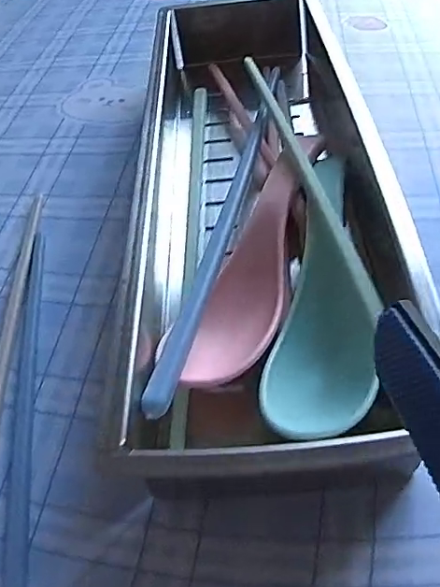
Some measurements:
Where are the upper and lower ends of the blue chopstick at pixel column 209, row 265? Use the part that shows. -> column 266, row 110 and column 147, row 418
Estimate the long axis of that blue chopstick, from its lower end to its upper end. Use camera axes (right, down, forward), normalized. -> [0.24, -0.69, 0.68]
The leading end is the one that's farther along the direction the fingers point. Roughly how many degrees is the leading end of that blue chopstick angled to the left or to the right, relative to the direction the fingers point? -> 20 degrees right
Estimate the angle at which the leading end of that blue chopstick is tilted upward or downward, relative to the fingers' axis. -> 17 degrees up
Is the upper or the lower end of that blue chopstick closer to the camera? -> lower
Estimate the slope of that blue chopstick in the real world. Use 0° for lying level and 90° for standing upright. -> 7 degrees
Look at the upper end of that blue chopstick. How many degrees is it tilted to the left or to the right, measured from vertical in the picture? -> 21 degrees right
